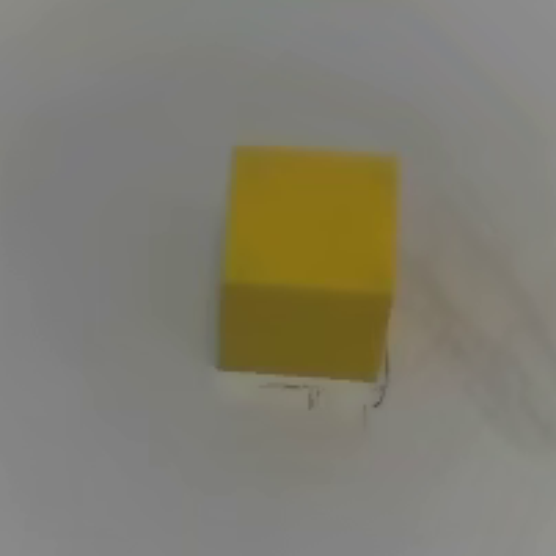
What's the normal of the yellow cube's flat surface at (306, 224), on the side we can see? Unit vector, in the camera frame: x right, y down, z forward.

(0.00, -0.51, -0.86)

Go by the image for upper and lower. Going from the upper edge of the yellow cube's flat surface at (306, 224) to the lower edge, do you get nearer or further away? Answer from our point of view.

nearer

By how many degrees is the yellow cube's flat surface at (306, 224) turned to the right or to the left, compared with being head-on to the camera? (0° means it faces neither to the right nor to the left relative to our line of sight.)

to the right by 1°

